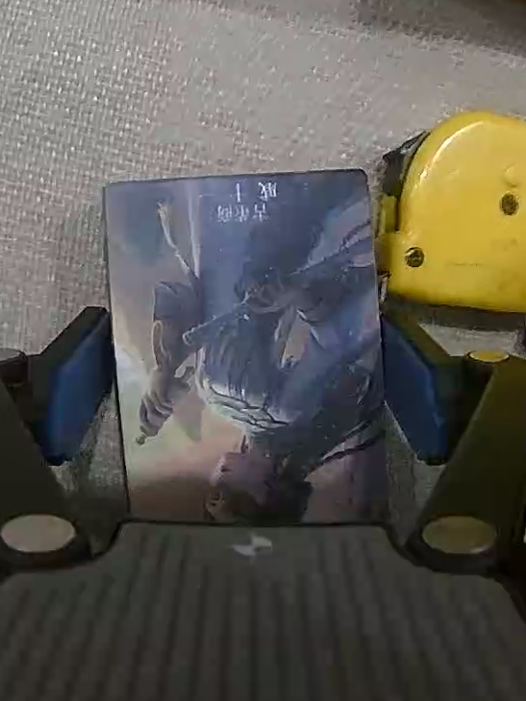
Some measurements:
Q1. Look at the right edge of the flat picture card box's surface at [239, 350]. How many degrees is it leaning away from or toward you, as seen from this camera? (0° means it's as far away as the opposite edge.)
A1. 6 deg away

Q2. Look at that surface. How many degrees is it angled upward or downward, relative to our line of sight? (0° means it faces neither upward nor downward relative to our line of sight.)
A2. 6 deg down

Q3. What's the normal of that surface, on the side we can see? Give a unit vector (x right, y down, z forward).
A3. x=0.13, y=0.10, z=-0.99

